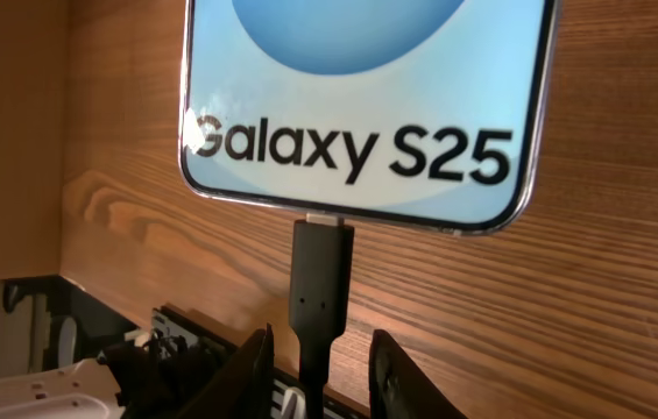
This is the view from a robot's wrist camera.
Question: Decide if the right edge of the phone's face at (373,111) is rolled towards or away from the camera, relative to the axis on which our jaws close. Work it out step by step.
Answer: Normal (right, down, forward): [-0.36, 0.06, -0.93]
Line between the fingertips: [1.00, 0.01, 0.01]
Result: towards the camera

